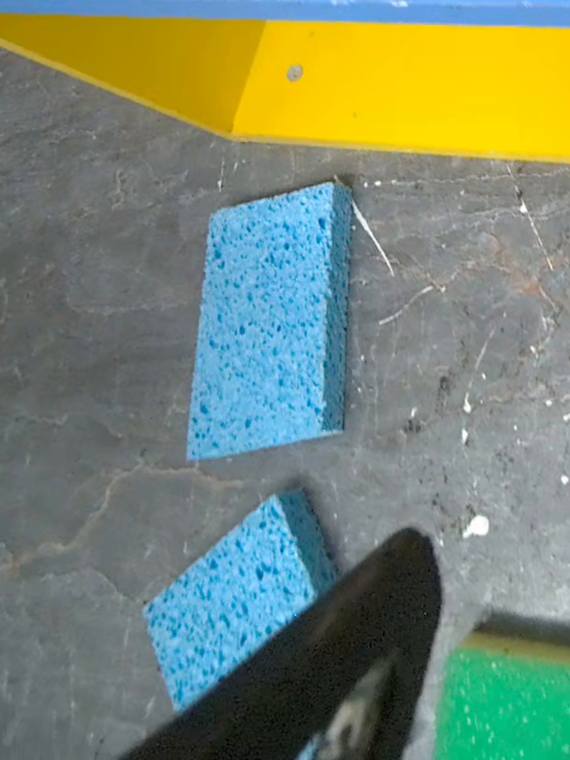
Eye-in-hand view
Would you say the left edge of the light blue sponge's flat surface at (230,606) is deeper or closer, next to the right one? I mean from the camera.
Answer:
deeper
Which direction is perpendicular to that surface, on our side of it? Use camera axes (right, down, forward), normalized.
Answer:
(-0.71, -0.08, -0.71)
